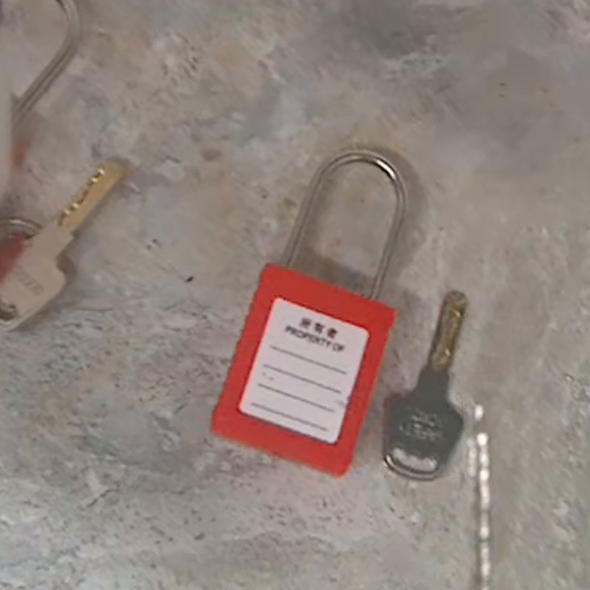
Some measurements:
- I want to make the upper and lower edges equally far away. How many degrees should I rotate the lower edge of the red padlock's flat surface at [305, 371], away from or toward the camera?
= Turn it away from the camera by 7 degrees.
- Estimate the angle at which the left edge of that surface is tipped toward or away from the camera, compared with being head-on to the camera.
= Toward by 4 degrees.
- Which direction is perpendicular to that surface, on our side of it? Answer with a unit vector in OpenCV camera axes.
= x=0.06, y=-0.19, z=-0.98
